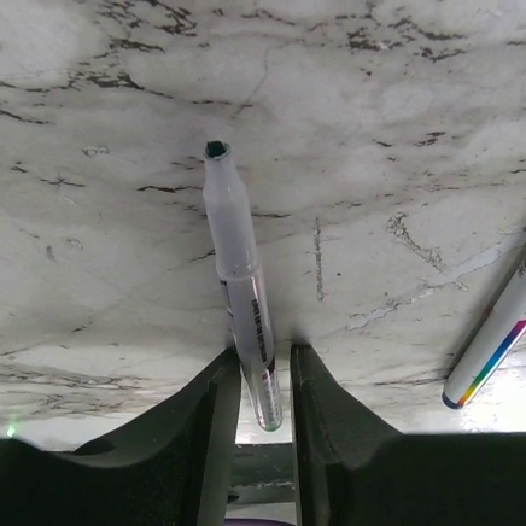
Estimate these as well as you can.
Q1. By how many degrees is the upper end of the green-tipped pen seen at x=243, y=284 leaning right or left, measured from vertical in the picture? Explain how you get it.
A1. Ends: upper x=213, y=134; lower x=272, y=431
Result: Left by 11°

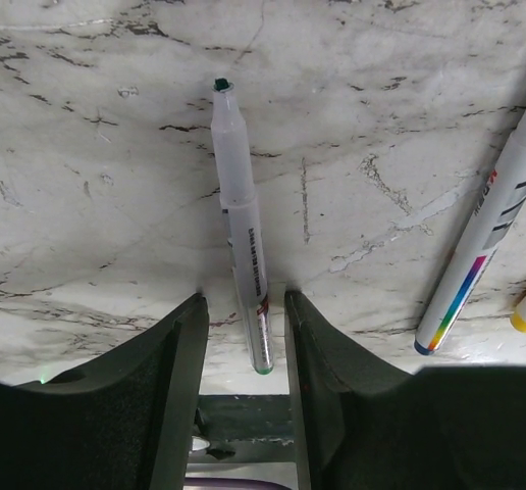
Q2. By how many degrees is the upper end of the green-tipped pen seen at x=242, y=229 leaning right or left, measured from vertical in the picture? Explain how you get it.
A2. Ends: upper x=220, y=77; lower x=264, y=374
Result: Left by 8°

